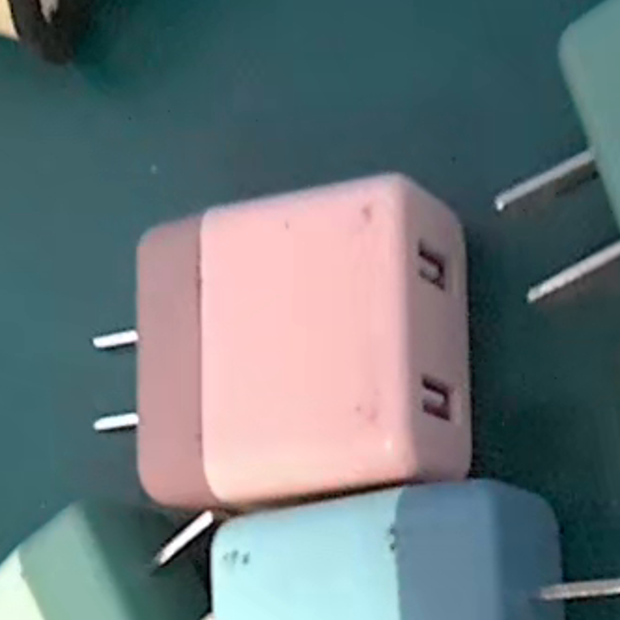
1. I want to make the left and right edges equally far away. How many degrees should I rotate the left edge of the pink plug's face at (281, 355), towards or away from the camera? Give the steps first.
Normal (right, down, forward): [-0.49, -0.22, -0.84]
Result: Turn it 32 degrees towards the camera.
